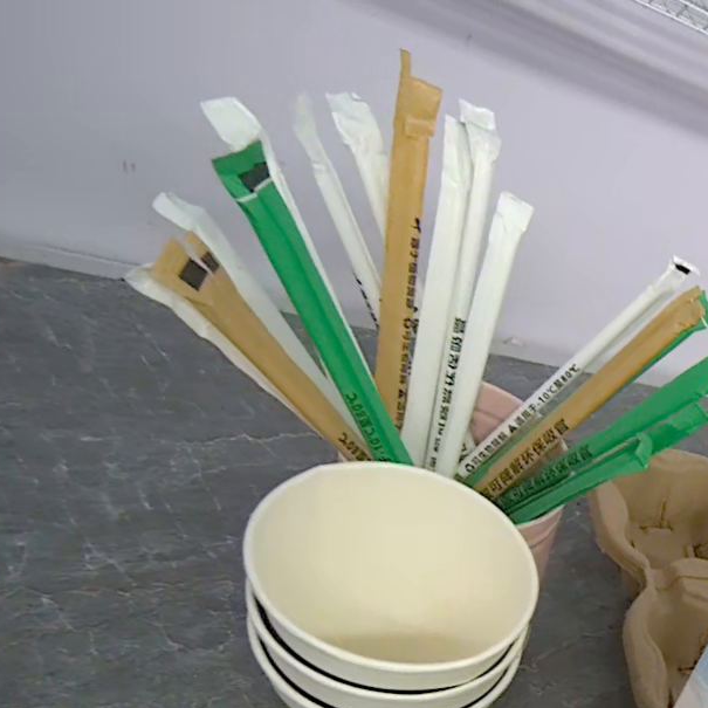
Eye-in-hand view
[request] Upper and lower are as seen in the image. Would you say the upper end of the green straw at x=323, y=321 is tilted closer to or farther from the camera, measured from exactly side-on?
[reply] closer
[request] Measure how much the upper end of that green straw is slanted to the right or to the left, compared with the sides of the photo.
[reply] left by 27 deg
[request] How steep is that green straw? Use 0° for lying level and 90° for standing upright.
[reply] 66 deg
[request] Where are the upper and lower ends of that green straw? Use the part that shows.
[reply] x=233, y=146 and x=397, y=467
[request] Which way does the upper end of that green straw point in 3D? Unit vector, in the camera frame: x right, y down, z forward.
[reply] x=-0.32, y=-0.79, z=-0.52
